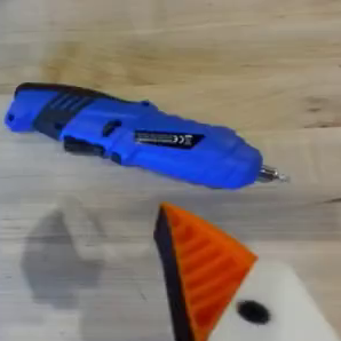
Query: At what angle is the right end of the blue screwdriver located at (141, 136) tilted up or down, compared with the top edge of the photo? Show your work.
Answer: Ends: right (288, 180); left (10, 98)
Result: 16 degrees down
